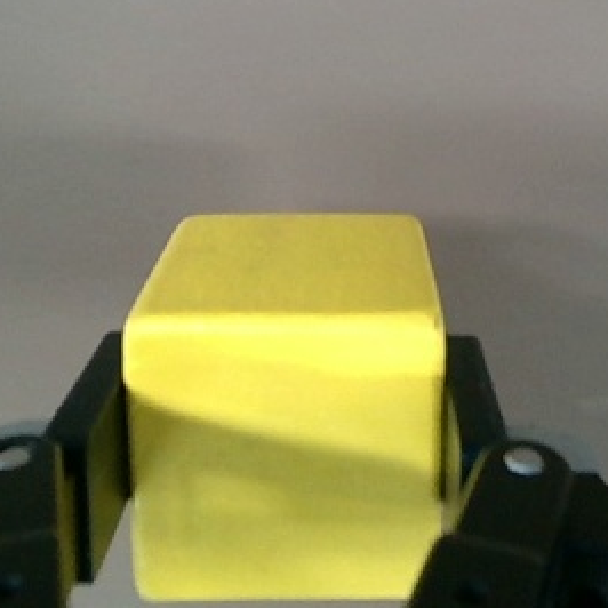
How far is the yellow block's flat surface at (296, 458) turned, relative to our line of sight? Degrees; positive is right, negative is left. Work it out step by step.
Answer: Normal (right, down, forward): x=-0.05, y=0.35, z=-0.94
Result: -4
